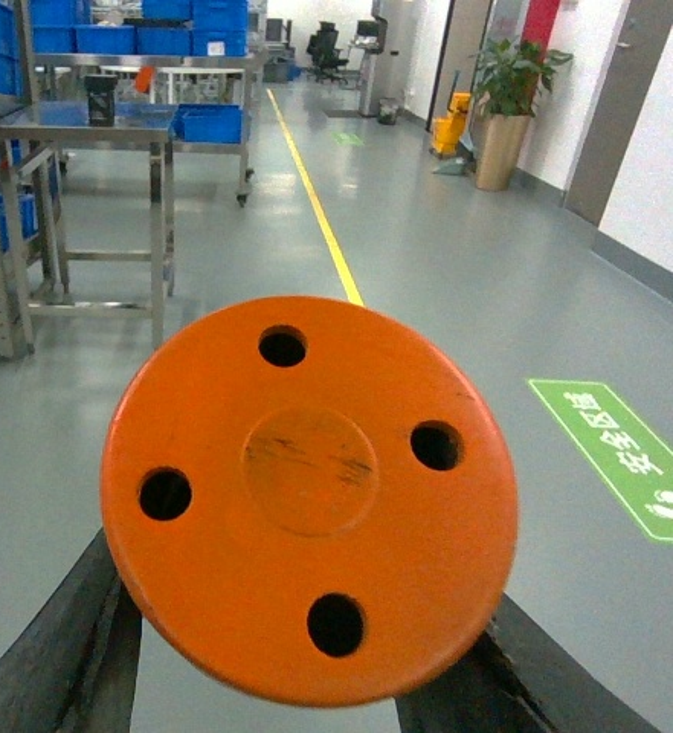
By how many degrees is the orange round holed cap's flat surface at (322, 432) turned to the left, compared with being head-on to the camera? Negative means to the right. -11
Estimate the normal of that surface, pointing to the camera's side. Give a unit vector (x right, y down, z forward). [0.20, -0.17, -0.96]
